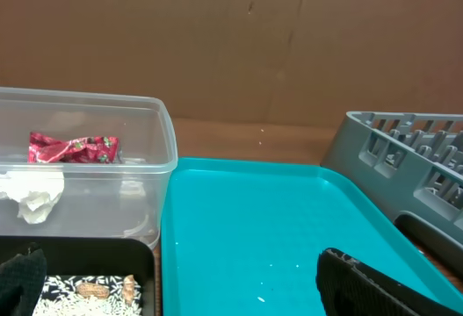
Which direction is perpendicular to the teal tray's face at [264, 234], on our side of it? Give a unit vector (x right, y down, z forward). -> (0.21, -0.85, -0.48)
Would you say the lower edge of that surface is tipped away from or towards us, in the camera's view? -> towards
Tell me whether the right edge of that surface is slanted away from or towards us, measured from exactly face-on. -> away
